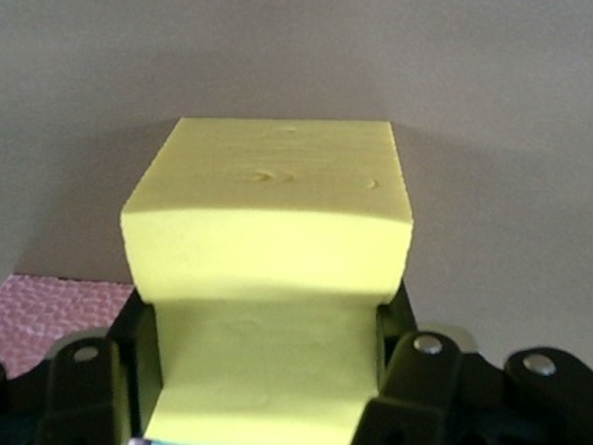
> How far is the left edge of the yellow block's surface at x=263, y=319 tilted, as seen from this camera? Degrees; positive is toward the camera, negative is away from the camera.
-7
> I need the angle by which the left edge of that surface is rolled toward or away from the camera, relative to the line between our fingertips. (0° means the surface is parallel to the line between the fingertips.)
2° away from the camera
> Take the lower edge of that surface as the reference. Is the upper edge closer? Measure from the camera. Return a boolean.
True
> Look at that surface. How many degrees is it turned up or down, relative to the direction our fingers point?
8° down
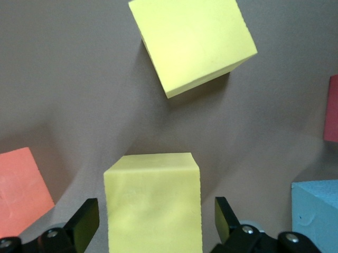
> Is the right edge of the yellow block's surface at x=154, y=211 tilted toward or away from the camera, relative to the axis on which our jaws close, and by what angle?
1° toward the camera
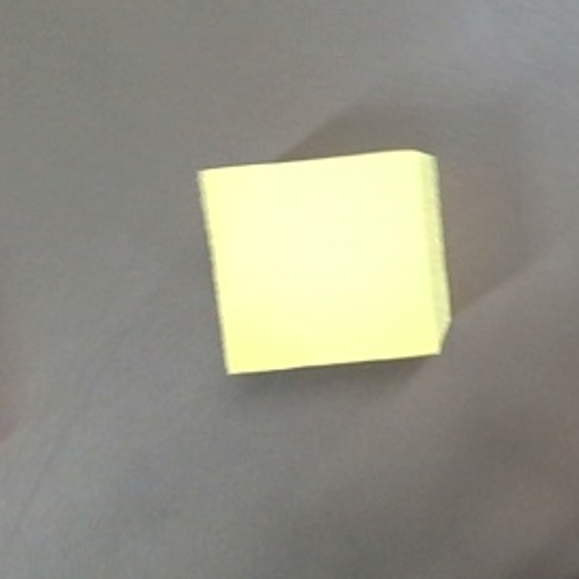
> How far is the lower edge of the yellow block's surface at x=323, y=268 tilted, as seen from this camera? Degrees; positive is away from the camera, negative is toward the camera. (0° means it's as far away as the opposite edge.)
7
